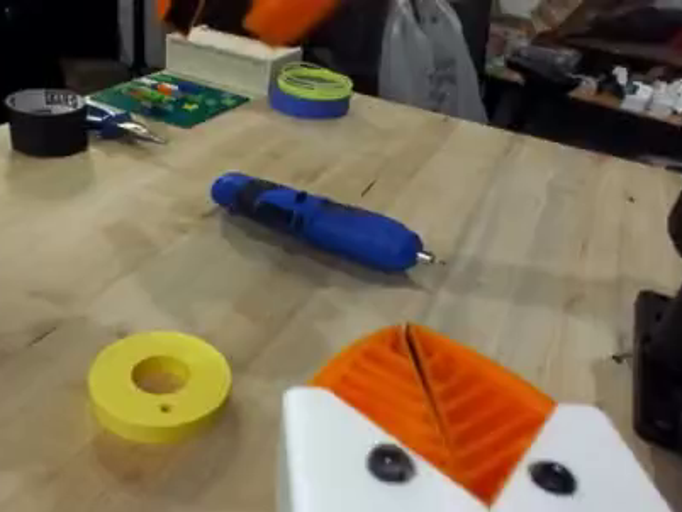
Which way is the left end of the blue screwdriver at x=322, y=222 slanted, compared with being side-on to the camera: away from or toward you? Away from me.
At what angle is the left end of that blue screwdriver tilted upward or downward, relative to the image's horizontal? Upward by 20 degrees.
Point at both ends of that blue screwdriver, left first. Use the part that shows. x=213, y=183 and x=433, y=262
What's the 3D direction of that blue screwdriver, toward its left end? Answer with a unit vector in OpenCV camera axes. [-0.88, -0.34, 0.32]
